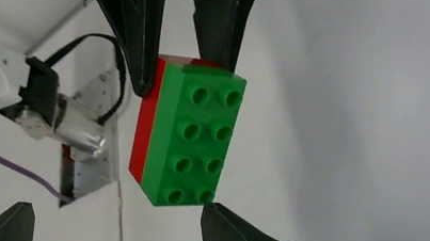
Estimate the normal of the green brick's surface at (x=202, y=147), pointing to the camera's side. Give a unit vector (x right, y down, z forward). [0.38, 0.32, -0.87]
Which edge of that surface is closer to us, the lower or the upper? Upper.
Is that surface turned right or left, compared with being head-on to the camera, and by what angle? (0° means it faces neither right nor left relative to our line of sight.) Right by 22 degrees.
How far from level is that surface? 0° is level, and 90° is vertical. 72 degrees.
